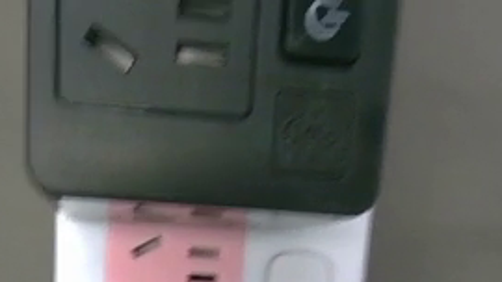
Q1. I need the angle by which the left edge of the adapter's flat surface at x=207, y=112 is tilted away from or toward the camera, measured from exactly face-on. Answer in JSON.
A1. {"direction": "toward", "degrees": 6}

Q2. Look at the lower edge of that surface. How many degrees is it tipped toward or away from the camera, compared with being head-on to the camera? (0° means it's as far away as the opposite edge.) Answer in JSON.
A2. {"direction": "toward", "degrees": 10}

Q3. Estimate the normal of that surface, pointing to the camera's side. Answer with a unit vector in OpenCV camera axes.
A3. (0.17, -0.13, -0.98)

